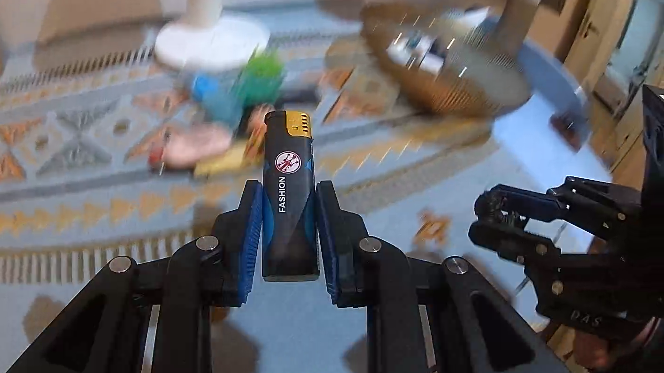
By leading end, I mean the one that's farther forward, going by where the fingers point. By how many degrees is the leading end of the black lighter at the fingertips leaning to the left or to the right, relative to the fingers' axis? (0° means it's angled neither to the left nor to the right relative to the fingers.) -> 0 degrees
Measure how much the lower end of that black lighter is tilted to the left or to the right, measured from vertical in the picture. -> Right by 1 degree
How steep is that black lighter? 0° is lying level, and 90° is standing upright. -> 9 degrees
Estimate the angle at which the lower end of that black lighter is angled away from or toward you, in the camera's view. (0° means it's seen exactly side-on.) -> Toward by 24 degrees
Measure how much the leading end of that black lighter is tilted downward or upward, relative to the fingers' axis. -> Up by 36 degrees
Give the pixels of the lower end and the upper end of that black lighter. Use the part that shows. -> (x=290, y=282) and (x=288, y=110)
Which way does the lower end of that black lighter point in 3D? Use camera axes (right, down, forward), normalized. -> [0.09, 0.91, -0.40]
